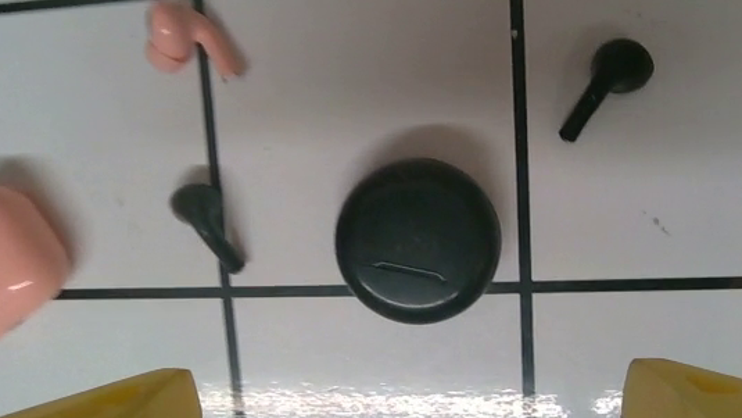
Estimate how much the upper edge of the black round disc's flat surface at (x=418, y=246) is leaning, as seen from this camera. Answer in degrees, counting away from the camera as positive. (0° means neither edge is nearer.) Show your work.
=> Normal (right, down, forward): [-0.18, 0.12, -0.98]
Result: -11
